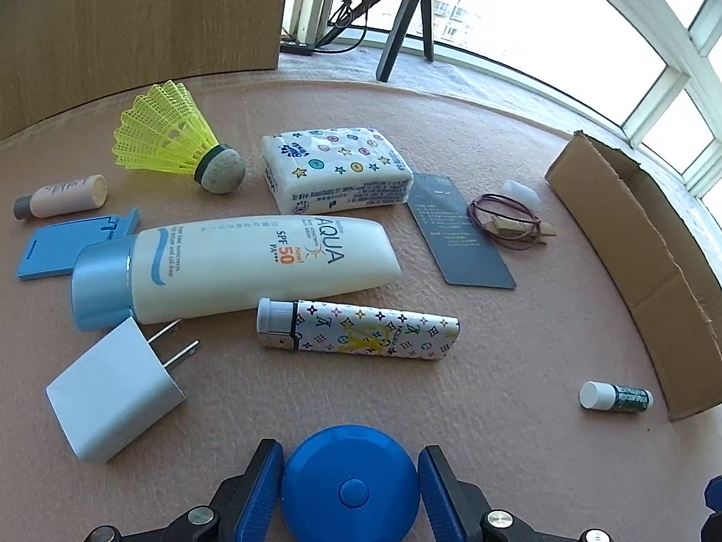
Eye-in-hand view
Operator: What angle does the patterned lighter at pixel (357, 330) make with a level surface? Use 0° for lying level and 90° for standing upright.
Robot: 1 deg
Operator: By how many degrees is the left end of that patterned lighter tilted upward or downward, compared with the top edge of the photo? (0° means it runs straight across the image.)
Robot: 6 deg up
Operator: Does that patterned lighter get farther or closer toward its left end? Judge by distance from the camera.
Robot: closer
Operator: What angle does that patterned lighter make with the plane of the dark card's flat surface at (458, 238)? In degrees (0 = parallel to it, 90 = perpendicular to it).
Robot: 1 deg
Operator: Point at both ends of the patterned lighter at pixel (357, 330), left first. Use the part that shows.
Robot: (256, 321) and (458, 341)
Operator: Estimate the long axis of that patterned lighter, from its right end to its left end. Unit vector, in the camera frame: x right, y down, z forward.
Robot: [-0.97, -0.13, -0.21]
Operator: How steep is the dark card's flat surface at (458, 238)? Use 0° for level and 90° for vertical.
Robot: 0 deg
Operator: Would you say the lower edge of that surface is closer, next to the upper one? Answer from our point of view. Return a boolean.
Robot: true
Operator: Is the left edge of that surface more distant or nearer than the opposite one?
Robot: nearer
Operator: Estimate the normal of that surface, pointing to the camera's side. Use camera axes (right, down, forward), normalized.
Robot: [0.23, -0.60, -0.77]
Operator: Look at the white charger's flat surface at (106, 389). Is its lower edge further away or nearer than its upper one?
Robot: nearer
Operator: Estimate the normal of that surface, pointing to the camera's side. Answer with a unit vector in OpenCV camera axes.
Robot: [0.23, -0.60, -0.77]
